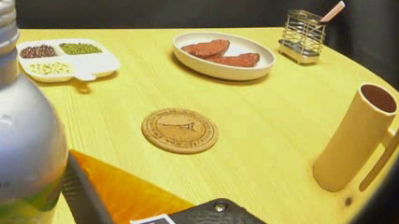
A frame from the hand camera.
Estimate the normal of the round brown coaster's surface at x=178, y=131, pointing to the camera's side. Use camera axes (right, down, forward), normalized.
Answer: [0.19, -0.80, -0.57]
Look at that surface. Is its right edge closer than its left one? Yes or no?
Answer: no
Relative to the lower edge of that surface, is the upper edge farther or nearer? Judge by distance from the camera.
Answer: farther
